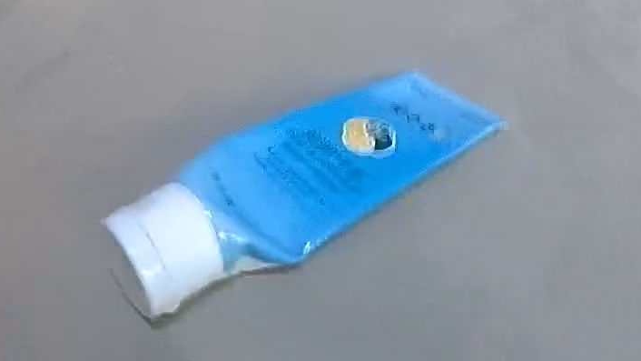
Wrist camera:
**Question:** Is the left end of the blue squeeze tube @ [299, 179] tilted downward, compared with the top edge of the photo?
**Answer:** yes

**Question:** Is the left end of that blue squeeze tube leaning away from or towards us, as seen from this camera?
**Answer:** towards us

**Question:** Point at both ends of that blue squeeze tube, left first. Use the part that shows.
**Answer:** [116, 280] and [489, 91]

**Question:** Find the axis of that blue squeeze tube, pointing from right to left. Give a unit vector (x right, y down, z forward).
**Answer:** [-0.78, 0.39, -0.49]

